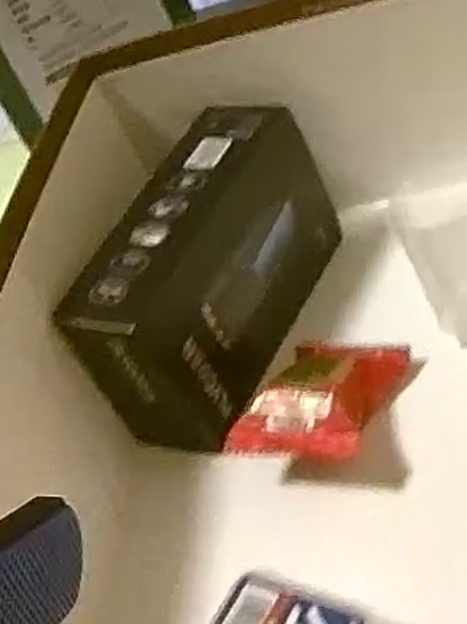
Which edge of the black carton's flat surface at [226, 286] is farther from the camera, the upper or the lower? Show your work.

Normal (right, down, forward): x=0.80, y=0.10, z=-0.60
Result: the lower edge

